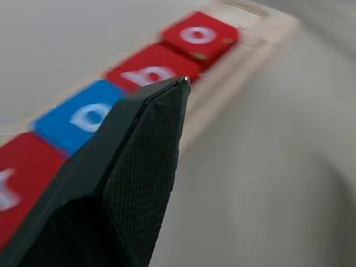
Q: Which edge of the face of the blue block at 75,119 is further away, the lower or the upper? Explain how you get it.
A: Normal (right, down, forward): (-0.13, -0.66, -0.74)
Result: The upper edge
